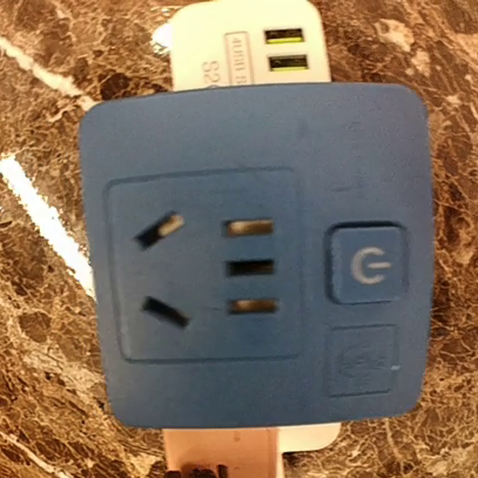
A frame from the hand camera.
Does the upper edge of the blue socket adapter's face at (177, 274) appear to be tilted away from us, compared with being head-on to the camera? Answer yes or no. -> No
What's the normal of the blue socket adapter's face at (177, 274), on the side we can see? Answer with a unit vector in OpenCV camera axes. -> x=-0.01, y=0.08, z=-1.00
